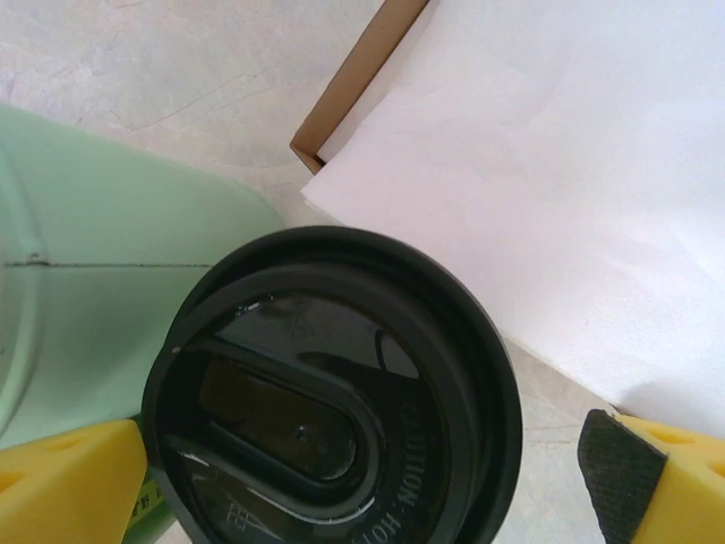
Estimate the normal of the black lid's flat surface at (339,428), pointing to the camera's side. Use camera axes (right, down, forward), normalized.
[-0.28, 0.01, -0.96]

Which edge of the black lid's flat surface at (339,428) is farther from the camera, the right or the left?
The left edge

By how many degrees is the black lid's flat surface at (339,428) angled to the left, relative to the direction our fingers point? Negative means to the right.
18

